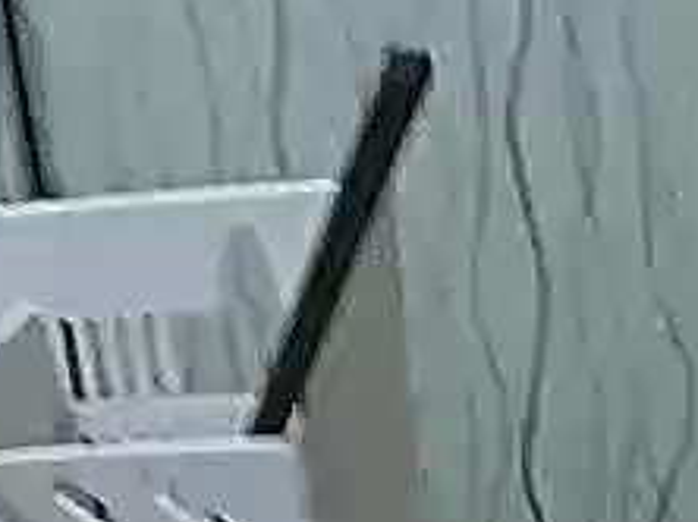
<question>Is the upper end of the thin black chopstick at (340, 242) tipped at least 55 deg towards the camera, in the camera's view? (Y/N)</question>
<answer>N</answer>
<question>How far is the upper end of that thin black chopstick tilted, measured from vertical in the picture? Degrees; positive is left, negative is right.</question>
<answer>-21</answer>
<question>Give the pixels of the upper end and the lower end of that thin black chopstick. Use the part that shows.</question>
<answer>(416, 47) and (265, 439)</answer>
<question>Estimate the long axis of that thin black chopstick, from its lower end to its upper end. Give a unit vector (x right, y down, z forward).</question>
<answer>x=0.25, y=-0.64, z=-0.73</answer>
